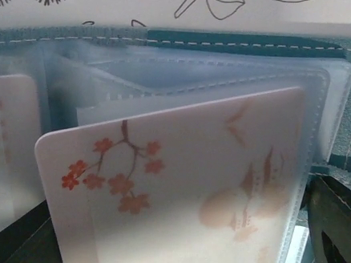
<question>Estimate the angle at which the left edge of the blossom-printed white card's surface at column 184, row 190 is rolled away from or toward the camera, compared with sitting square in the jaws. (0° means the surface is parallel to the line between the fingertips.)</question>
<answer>13 deg toward.</answer>
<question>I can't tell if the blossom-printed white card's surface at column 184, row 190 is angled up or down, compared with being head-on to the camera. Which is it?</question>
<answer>Down.</answer>
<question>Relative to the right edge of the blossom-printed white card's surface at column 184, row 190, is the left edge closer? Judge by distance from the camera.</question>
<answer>Yes.</answer>
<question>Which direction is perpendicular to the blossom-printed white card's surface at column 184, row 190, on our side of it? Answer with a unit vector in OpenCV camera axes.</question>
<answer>[0.15, 0.47, -0.87]</answer>
